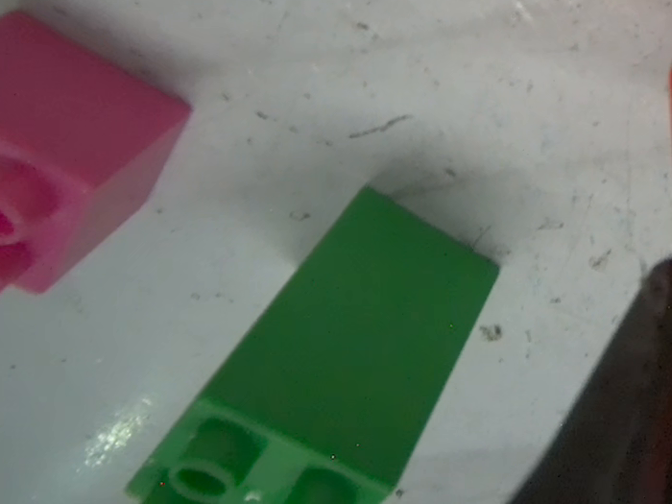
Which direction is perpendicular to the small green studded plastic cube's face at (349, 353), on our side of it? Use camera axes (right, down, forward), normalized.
x=0.30, y=-0.44, z=-0.85
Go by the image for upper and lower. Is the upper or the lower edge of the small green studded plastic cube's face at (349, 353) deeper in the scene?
Upper
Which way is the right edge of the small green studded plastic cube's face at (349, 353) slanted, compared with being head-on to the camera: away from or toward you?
Away
